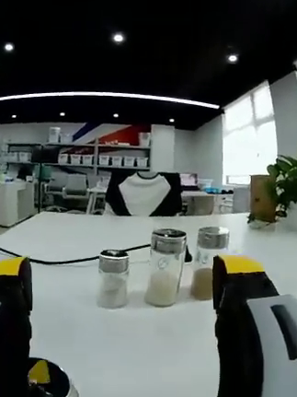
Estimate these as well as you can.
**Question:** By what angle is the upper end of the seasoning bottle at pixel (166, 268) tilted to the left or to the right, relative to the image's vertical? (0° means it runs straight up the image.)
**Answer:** To the right by 6 deg.

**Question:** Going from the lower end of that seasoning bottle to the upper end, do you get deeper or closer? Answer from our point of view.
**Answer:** Closer.

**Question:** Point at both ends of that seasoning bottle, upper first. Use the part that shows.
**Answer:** (170, 228) and (161, 306)

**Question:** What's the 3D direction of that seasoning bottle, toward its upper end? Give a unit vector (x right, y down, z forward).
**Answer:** [0.04, -1.00, -0.08]

